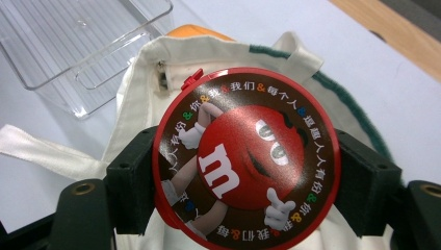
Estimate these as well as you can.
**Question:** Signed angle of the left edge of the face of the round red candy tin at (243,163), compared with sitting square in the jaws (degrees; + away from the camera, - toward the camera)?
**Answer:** 0

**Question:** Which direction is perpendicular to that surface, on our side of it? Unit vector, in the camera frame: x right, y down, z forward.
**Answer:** (0.01, -0.04, -1.00)

